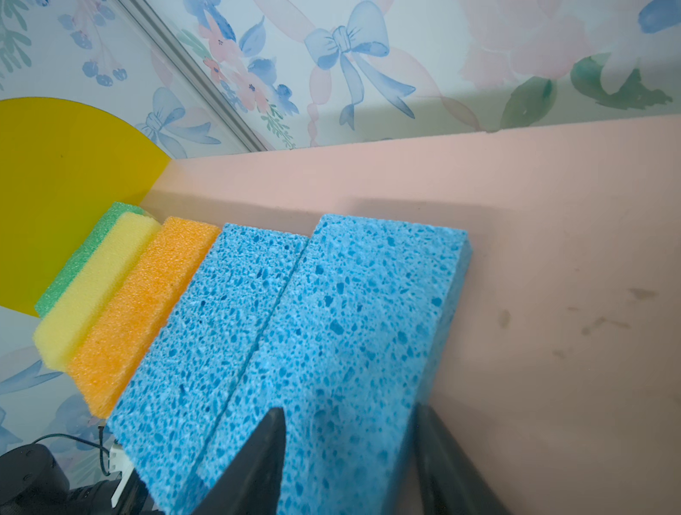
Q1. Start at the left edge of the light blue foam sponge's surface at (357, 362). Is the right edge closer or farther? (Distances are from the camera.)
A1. Closer.

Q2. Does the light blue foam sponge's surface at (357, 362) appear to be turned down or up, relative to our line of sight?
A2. Up.

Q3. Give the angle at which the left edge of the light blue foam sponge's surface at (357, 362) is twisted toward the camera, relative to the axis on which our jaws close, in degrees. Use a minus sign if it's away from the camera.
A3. -25

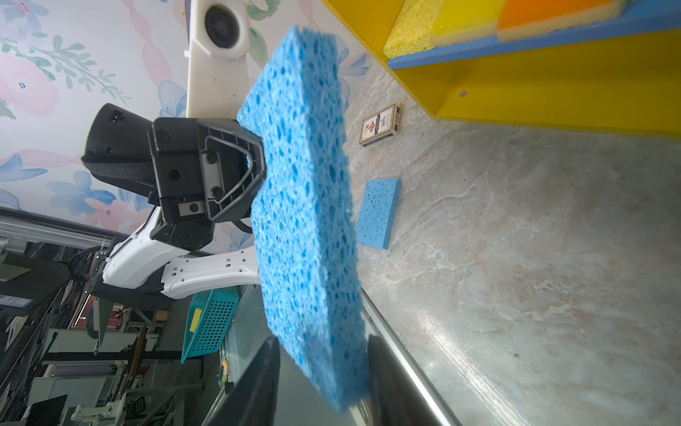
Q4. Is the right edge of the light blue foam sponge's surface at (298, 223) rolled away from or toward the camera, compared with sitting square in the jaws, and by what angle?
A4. Toward the camera by 58 degrees.

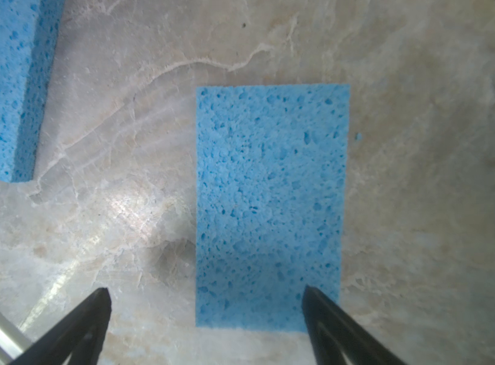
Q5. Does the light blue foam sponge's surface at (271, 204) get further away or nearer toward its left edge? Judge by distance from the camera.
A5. Nearer.

